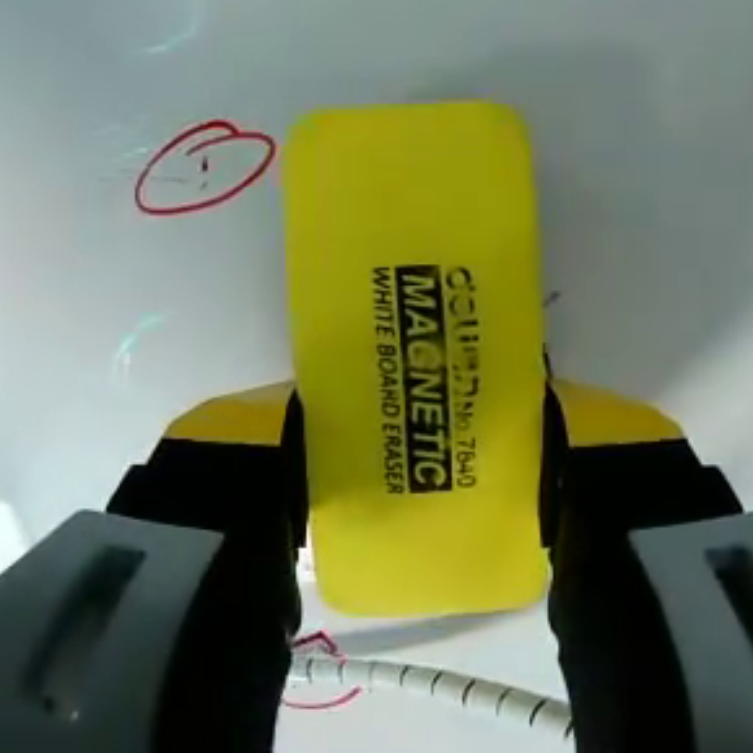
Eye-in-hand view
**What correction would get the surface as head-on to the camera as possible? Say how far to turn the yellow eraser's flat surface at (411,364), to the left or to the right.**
Turn it 1 deg to the right

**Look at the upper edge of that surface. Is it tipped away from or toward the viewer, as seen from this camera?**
Toward the viewer

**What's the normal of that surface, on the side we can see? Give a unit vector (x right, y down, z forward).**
x=-0.07, y=0.19, z=-0.98

